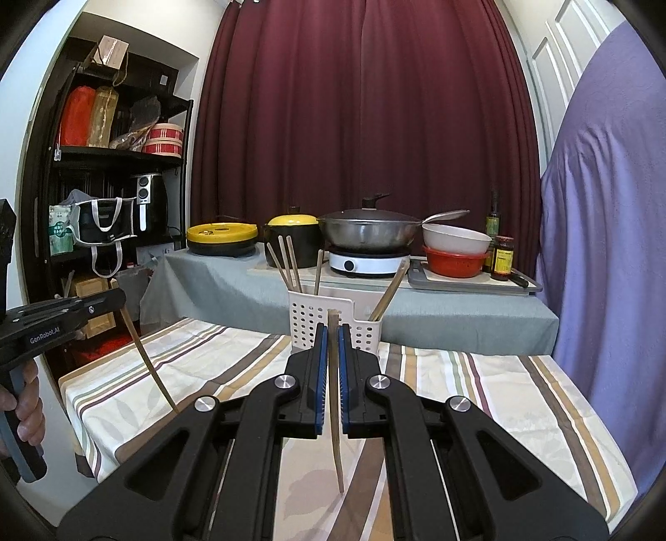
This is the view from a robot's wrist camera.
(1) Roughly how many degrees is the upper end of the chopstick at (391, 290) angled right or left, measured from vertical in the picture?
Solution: 30° right
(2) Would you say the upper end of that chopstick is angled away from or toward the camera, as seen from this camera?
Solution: toward
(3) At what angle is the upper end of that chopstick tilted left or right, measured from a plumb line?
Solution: 22° right
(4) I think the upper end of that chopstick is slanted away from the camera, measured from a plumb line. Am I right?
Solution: no
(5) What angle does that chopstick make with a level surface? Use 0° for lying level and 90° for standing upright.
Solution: 59°
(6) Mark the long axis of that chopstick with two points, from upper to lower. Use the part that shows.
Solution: (409, 258) and (372, 322)
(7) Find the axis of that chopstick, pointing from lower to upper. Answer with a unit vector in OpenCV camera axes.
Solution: (0.25, -0.74, -0.63)
